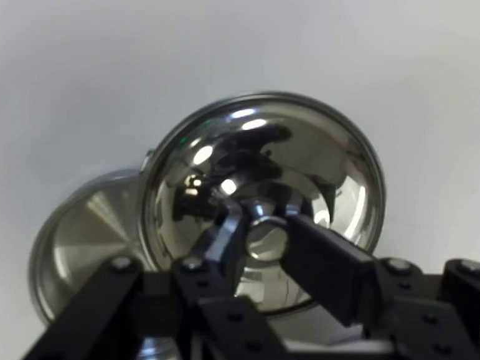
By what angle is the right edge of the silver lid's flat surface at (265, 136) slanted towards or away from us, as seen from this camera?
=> 11° away from us
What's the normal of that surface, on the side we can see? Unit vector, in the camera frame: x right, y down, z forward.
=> [0.13, 0.20, -0.97]
